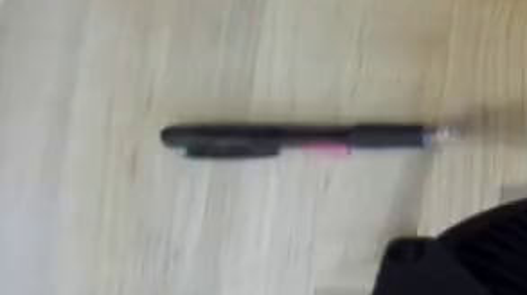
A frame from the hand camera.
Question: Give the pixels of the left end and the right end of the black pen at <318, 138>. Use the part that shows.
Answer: <161, 143> and <454, 134>

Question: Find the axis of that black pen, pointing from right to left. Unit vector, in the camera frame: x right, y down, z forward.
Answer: [-0.86, 0.03, 0.52]

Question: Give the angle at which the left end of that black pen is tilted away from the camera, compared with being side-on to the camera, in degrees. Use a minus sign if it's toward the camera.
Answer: 28

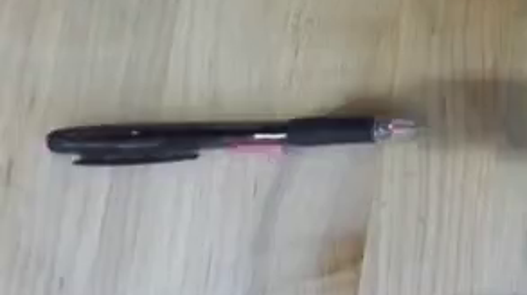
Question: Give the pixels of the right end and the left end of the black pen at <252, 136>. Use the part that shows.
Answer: <416, 126> and <47, 149>

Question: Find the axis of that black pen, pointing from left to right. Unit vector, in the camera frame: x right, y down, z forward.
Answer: [0.92, -0.04, -0.40]

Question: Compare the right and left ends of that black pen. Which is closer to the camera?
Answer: right

